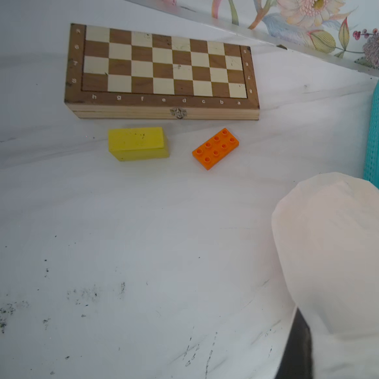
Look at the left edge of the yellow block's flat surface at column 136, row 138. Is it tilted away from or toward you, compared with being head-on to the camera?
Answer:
away
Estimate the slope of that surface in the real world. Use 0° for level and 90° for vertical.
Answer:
3°
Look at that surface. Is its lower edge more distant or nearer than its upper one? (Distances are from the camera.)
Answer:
nearer
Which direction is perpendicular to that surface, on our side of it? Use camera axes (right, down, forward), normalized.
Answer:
(-0.12, -0.27, -0.96)
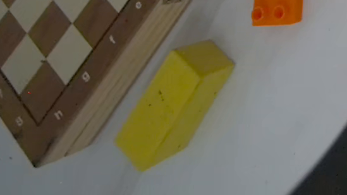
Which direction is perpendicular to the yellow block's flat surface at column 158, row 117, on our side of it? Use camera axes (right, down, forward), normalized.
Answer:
(-0.67, 0.21, -0.71)
